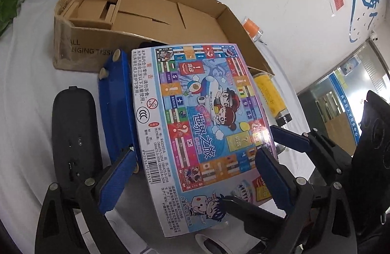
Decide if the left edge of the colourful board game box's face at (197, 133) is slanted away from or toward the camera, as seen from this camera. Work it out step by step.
Normal (right, down, forward): x=0.24, y=-0.19, z=-0.95
Result: Toward

